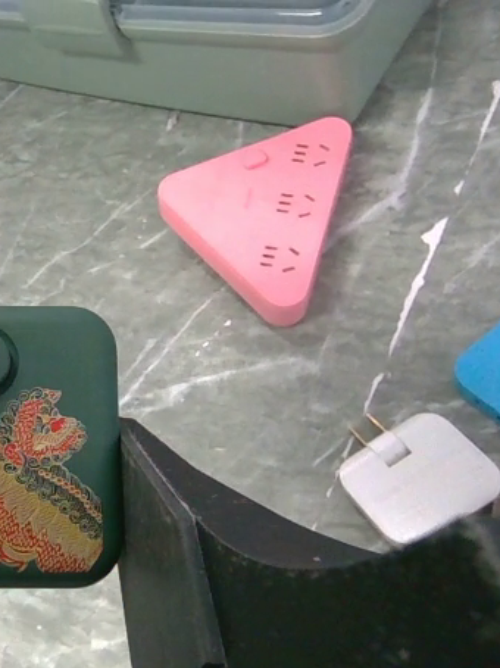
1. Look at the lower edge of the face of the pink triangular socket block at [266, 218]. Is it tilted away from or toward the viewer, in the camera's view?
Toward
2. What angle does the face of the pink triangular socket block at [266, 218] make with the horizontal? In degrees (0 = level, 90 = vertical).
11 degrees
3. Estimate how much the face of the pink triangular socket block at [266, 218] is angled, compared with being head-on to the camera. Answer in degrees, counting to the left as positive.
0
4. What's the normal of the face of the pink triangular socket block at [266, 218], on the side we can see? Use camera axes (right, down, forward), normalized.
[0.00, -0.41, -0.91]
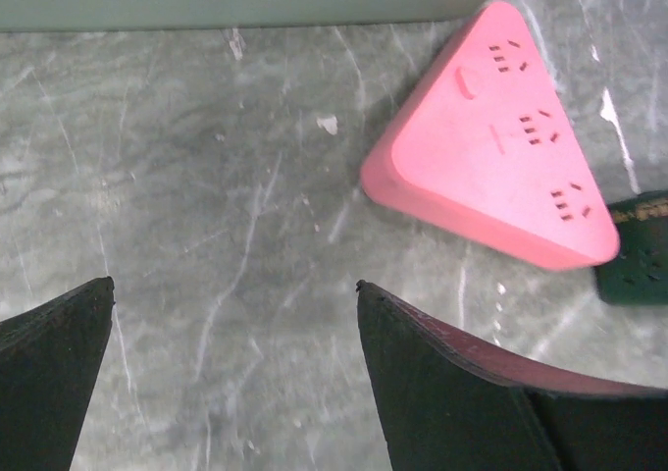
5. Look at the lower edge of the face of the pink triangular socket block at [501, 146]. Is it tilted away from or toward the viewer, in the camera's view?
Toward
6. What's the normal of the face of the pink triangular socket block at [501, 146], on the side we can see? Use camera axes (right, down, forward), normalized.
[0.42, -0.21, -0.88]
